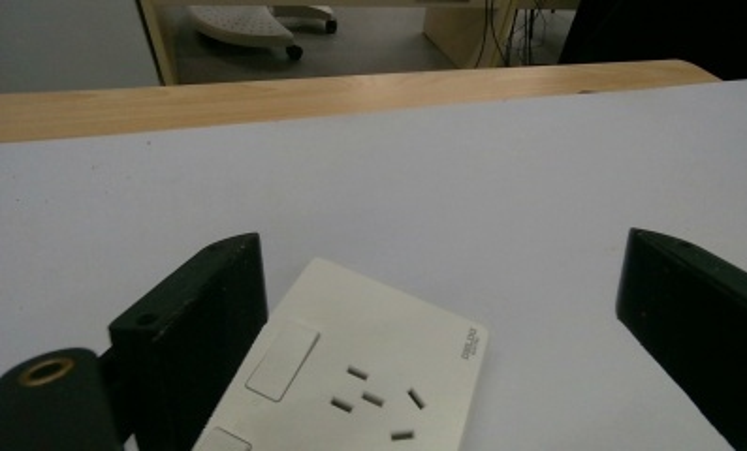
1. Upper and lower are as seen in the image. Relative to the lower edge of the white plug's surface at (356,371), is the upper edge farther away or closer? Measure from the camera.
Farther away.
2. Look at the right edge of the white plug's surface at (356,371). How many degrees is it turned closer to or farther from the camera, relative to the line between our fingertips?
Farther from the camera by 10°.
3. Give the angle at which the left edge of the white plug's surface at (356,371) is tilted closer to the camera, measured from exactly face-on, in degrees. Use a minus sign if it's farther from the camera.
6
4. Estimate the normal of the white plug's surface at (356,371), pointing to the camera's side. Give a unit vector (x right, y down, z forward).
[0.13, -0.68, -0.72]
